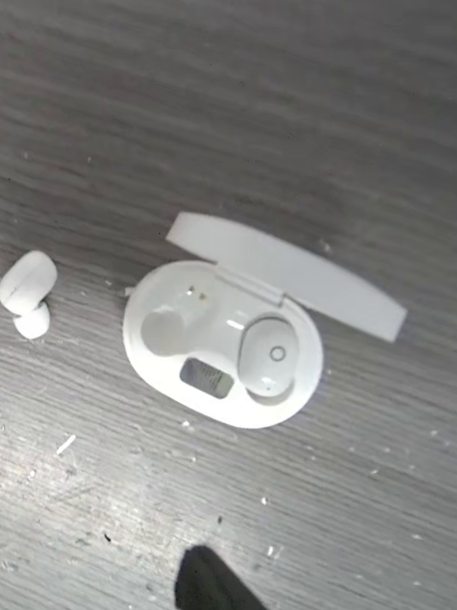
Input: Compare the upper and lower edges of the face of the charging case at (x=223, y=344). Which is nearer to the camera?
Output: the upper edge
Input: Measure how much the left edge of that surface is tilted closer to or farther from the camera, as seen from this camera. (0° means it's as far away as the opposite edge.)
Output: closer to the camera by 10°
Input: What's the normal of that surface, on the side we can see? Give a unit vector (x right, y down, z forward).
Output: (0.18, 0.15, -0.97)
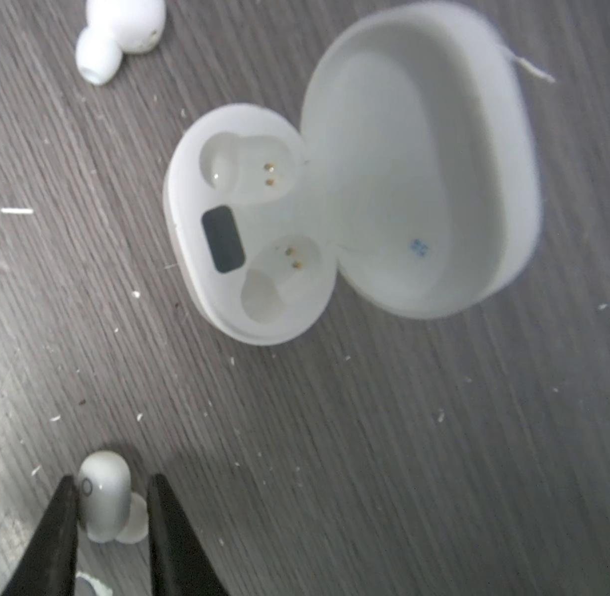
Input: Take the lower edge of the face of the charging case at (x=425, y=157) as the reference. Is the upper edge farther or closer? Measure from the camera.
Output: closer
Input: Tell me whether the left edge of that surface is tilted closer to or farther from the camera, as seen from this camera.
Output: farther from the camera
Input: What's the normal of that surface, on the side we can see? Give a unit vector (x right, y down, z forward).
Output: (-0.73, 0.32, -0.60)
